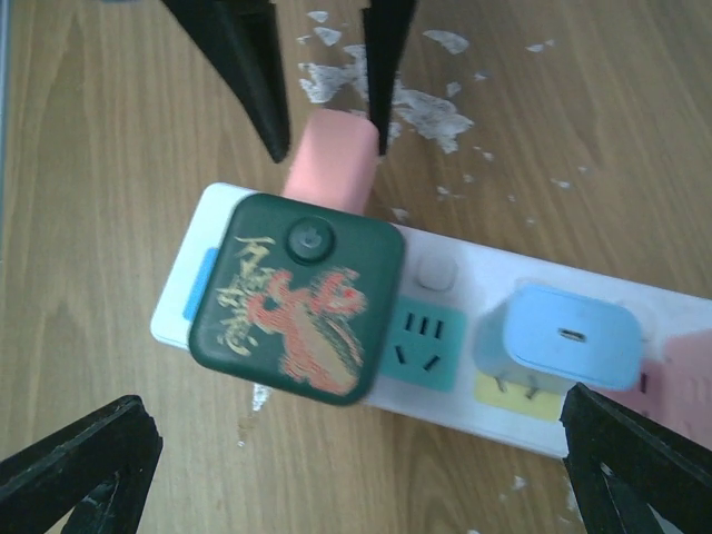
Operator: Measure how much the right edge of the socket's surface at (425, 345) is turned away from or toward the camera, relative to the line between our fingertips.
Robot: toward the camera by 1°
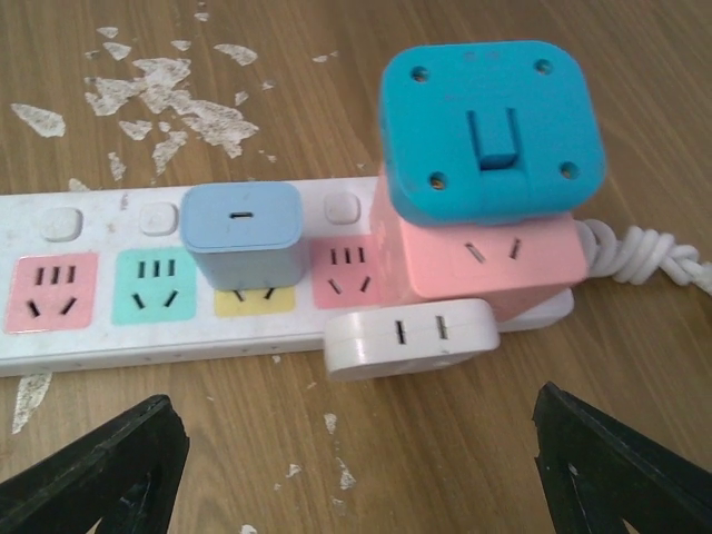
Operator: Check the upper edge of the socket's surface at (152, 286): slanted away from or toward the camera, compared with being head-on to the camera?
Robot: away from the camera
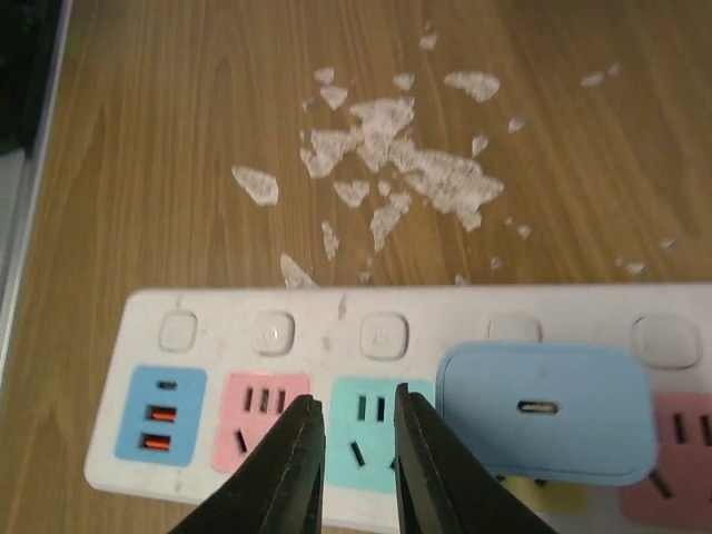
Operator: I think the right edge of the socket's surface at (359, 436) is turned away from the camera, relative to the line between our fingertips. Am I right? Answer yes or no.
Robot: no
